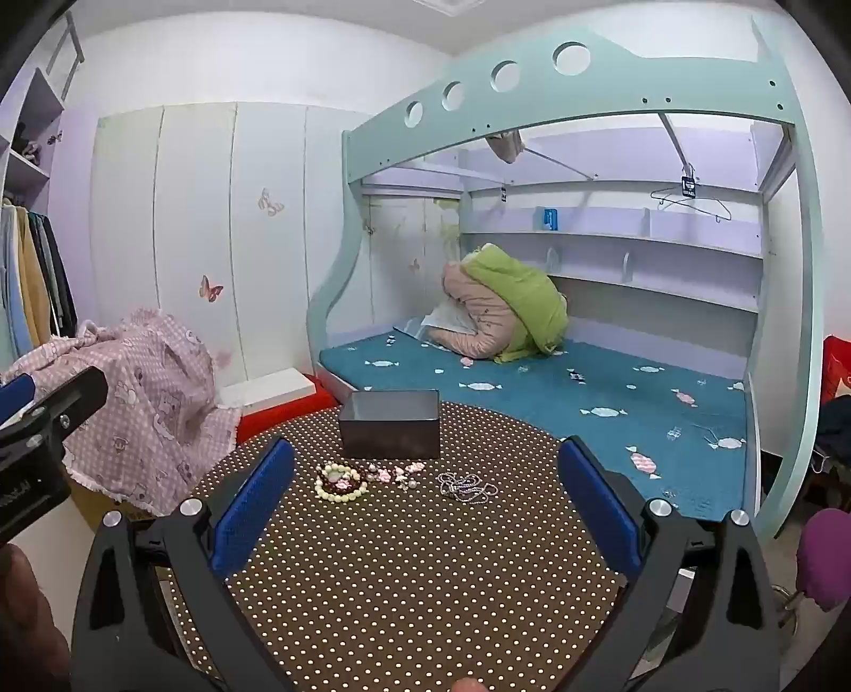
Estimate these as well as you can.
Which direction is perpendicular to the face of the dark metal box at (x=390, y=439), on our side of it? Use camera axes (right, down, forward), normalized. (-0.02, 0.31, -0.95)
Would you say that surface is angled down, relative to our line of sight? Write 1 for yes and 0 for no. 1
